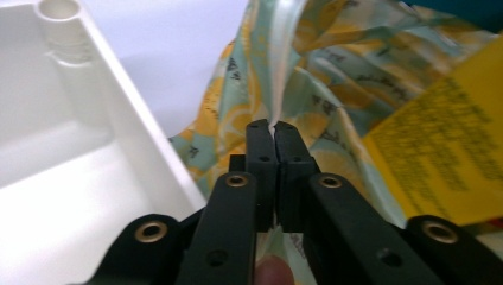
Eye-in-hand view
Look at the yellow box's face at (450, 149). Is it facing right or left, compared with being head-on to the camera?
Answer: Left
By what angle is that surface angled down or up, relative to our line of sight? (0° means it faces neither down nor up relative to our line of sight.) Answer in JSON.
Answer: {"direction": "down", "degrees": 17}
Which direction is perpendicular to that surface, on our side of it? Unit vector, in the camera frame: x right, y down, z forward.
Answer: (-0.86, 0.25, -0.45)
